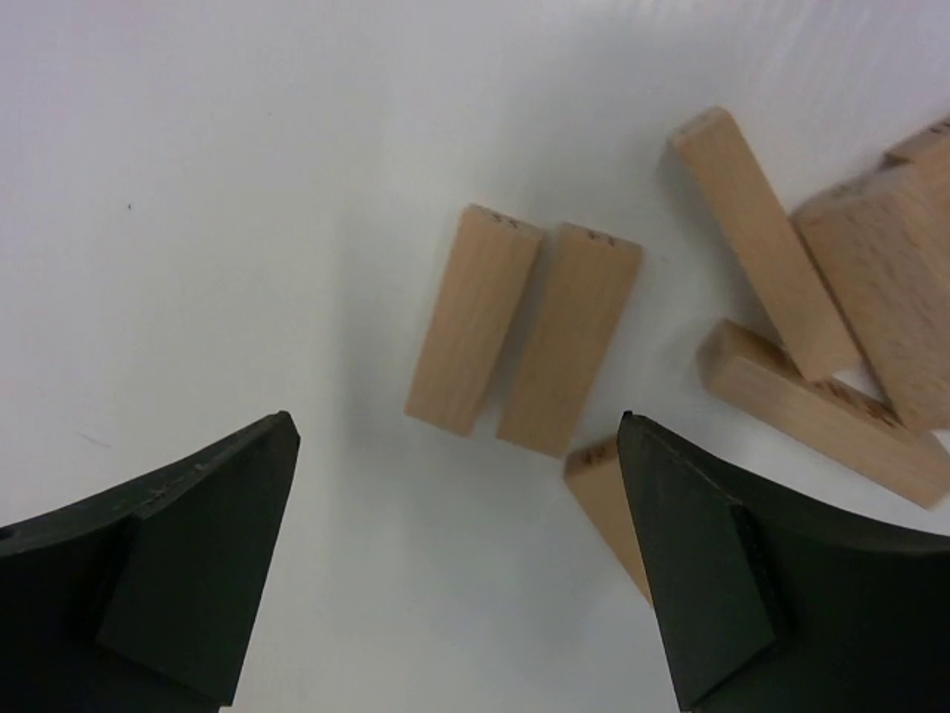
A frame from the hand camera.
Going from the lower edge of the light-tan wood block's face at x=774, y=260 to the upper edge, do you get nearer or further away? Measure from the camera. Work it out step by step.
Normal (right, down, forward): (-0.22, 0.46, -0.86)
Result: Nearer
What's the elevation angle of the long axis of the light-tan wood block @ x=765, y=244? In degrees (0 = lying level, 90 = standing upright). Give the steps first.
Ends: upper x=698, y=116; lower x=832, y=374
Axis, lower to upper (right, down, forward): (-0.57, -0.77, -0.27)
Up: (-0.23, 0.44, -0.87)
Result: 2°
